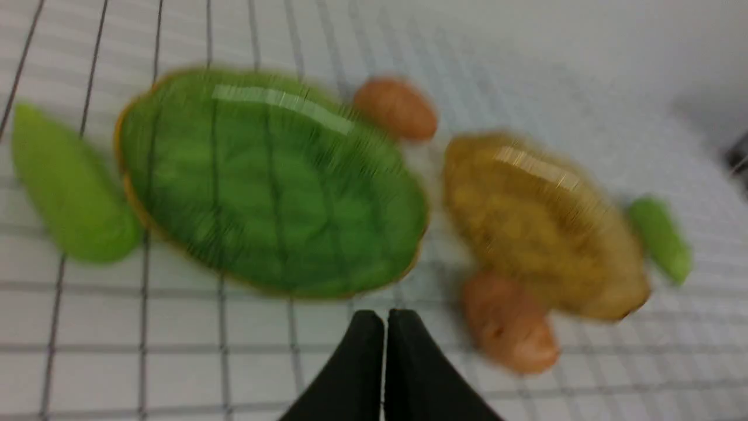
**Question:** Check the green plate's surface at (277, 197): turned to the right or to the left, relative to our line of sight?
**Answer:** right

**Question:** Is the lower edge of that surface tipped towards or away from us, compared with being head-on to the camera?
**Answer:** towards

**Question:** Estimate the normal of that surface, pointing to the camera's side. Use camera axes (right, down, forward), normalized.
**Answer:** [0.43, -0.59, -0.68]

